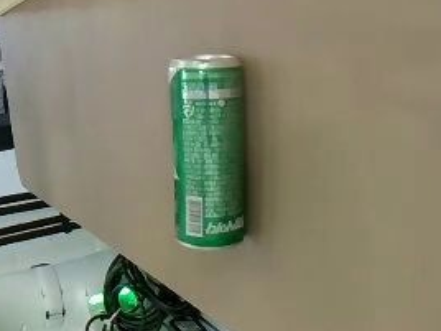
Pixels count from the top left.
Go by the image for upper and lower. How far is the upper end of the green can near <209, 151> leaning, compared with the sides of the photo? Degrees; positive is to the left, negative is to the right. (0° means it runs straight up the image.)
-1
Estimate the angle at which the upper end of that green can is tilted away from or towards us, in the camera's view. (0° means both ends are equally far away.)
11 degrees towards us
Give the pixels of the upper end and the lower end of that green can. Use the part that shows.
<208, 55> and <206, 247>
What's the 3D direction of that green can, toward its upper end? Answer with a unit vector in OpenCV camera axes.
(0.03, -0.98, -0.21)
